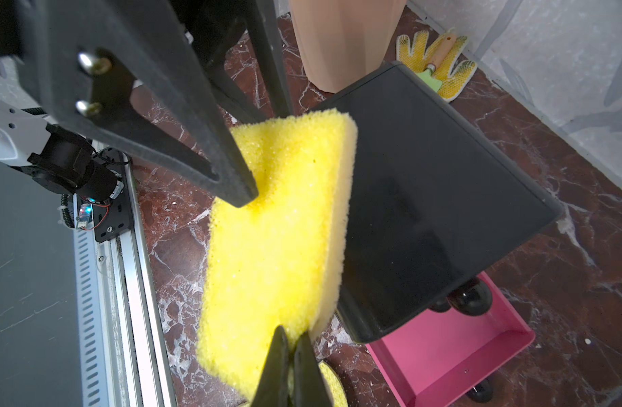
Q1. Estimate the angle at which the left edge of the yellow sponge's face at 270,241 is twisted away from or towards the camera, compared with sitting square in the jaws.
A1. 34° away

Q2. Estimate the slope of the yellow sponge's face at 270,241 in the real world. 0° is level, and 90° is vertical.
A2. 29°

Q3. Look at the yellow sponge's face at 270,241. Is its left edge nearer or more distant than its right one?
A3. more distant

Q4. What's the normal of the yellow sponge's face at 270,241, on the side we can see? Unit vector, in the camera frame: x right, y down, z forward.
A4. [-0.49, -0.15, -0.86]

